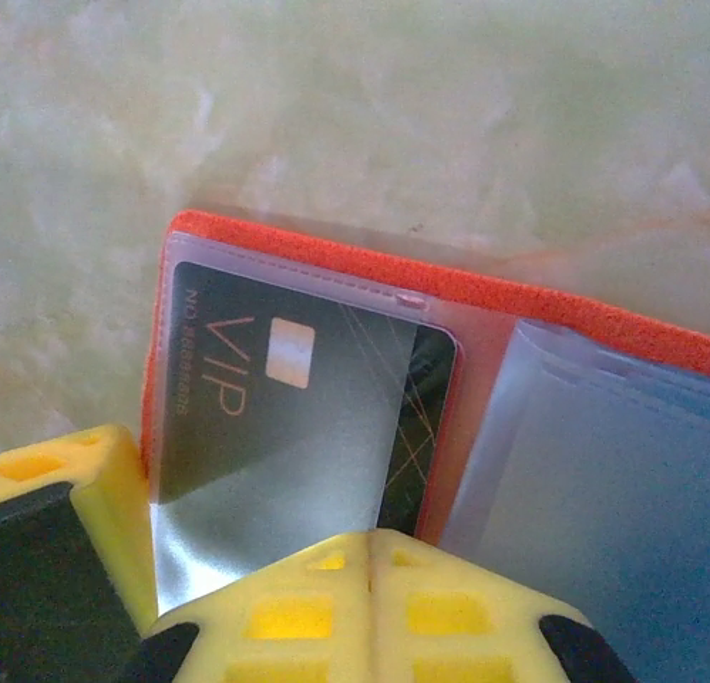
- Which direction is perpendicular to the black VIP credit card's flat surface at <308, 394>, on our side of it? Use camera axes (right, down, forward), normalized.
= x=-0.45, y=0.17, z=-0.88
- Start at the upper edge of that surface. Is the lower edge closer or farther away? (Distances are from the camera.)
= farther away
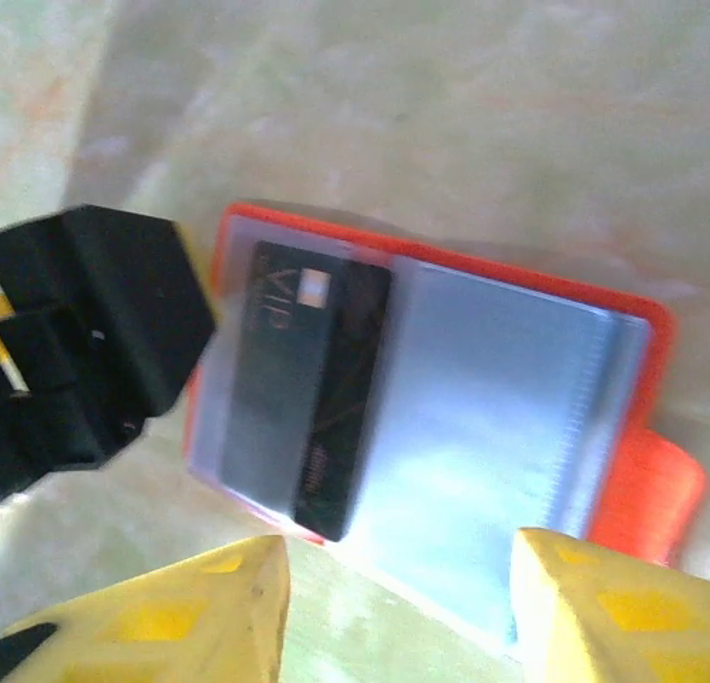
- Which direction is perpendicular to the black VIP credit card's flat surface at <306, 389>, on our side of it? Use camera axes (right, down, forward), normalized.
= x=-0.54, y=0.06, z=-0.84
